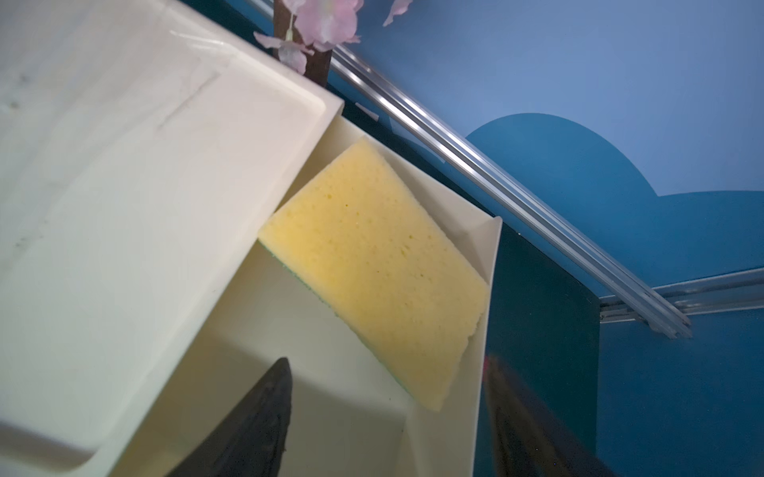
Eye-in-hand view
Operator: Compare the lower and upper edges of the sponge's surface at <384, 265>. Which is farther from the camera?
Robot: Upper.
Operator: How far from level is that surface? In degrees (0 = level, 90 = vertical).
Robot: 9 degrees.
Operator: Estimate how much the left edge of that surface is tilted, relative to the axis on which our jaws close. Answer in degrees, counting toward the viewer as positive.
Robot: 24
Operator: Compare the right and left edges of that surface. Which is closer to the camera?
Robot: Left.
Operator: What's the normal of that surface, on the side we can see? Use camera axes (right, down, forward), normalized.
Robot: [0.41, -0.21, -0.89]
